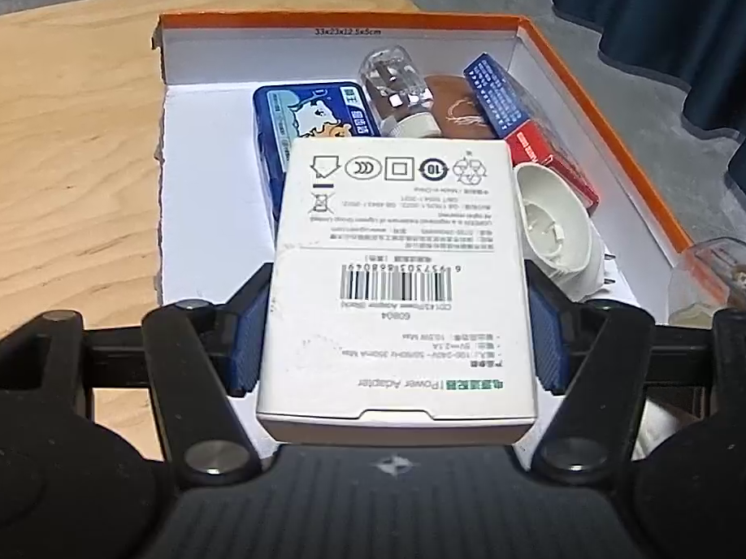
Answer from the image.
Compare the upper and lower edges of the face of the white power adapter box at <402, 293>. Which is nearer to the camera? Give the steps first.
Normal (right, down, forward): (-0.01, -0.42, -0.91)
Result: lower
